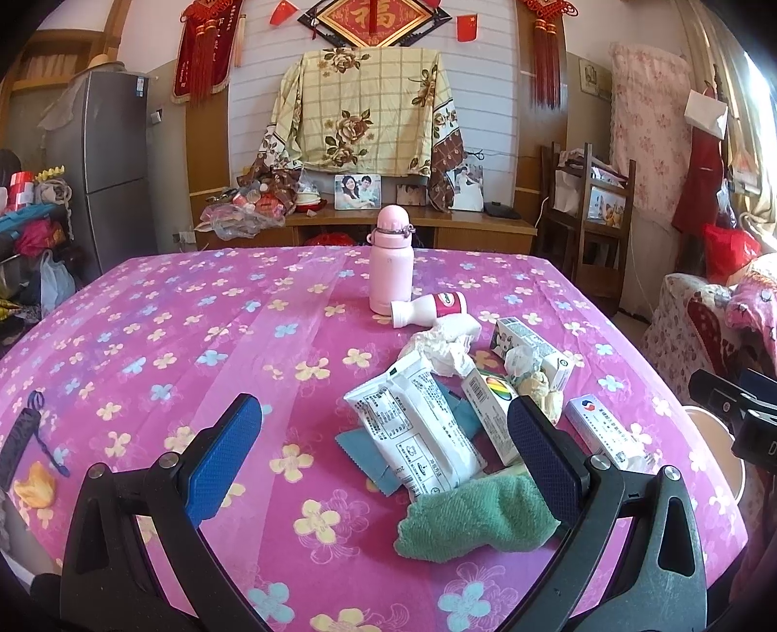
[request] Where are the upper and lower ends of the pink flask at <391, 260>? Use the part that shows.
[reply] <396, 205> and <385, 315>
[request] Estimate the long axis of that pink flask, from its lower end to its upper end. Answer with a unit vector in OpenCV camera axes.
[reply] (0.09, -0.91, -0.40)
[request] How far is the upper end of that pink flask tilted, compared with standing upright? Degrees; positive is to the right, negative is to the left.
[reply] 4
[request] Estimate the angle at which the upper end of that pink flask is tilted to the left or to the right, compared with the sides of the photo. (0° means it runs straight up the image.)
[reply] 6 degrees to the right.
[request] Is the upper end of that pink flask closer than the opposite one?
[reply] Yes.
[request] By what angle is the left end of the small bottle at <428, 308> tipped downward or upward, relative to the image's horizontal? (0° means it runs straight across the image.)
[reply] 14 degrees downward.
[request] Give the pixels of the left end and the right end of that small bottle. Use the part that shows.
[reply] <391, 318> and <465, 299>
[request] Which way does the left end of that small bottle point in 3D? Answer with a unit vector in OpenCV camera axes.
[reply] (-0.97, 0.25, 0.05)
